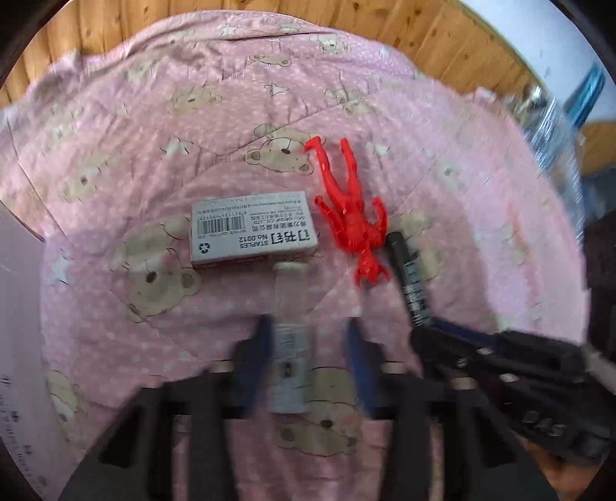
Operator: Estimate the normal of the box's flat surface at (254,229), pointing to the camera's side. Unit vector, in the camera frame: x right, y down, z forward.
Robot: [0.22, -0.33, -0.92]
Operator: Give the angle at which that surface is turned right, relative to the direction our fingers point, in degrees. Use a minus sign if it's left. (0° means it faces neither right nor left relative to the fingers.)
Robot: 14
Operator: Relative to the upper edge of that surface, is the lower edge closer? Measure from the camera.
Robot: Yep
